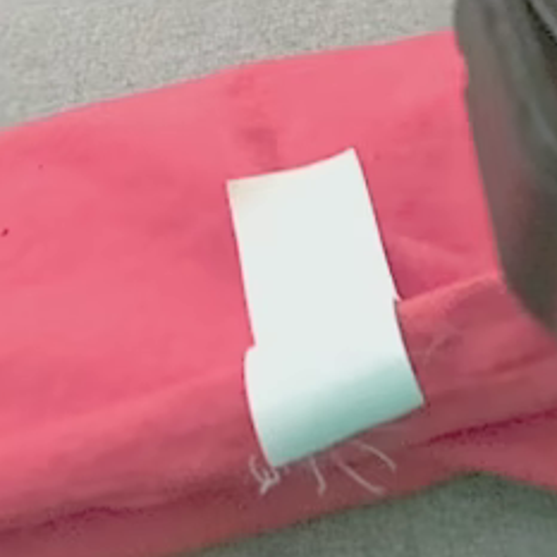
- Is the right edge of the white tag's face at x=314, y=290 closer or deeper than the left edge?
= Closer
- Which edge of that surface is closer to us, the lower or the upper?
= The lower edge
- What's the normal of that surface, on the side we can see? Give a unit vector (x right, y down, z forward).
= (-0.31, -0.71, -0.64)
